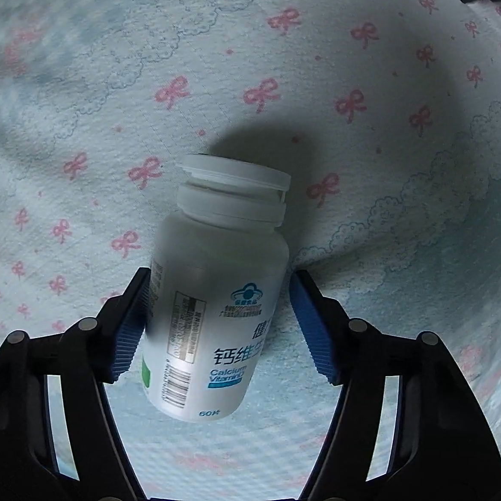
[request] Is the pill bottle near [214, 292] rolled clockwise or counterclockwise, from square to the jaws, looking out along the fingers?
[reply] clockwise
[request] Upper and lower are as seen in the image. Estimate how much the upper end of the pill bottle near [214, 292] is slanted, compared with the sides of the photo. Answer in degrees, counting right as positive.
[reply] 9
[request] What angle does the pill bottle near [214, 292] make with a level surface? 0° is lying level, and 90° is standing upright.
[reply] 8 deg
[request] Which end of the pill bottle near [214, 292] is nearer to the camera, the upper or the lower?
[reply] upper
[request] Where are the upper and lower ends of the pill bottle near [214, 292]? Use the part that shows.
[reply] [235, 159] and [193, 423]
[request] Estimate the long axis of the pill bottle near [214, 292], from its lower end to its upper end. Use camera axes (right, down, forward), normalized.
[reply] [0.16, -0.97, -0.17]
